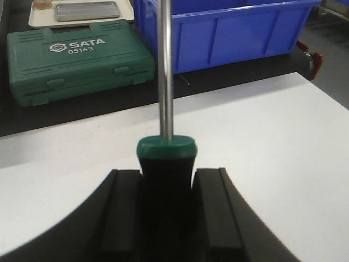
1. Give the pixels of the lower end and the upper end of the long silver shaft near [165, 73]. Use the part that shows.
[167, 139] and [163, 0]
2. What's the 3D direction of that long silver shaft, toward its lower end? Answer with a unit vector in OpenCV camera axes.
(0.02, 1.00, -0.02)
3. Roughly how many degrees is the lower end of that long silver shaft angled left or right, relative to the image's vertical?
1 degree right
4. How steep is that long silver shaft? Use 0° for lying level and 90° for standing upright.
44 degrees
